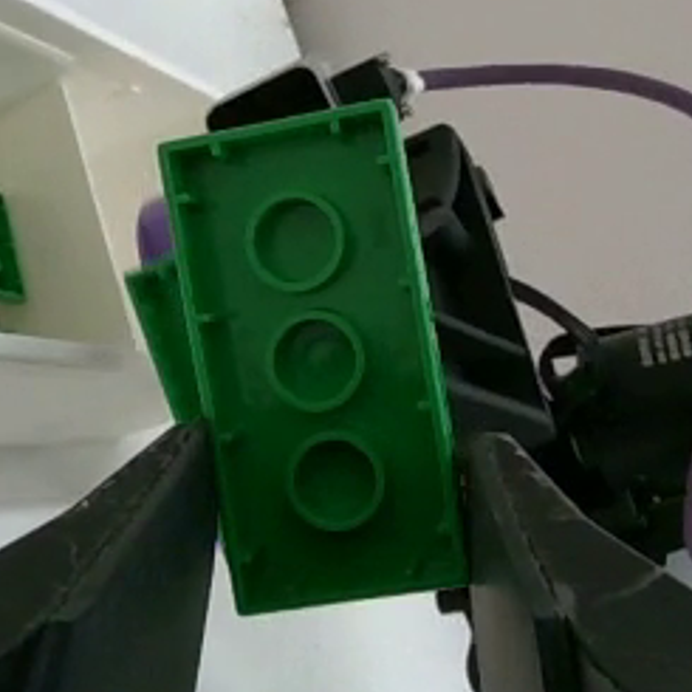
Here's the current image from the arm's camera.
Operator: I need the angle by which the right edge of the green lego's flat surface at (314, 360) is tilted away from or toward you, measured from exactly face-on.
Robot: toward by 8°
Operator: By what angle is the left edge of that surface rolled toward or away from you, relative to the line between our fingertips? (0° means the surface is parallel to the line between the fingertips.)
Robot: away by 3°
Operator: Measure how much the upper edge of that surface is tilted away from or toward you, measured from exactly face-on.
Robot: away by 1°
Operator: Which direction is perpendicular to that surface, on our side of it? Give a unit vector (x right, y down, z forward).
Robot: (-0.10, -0.02, -0.99)
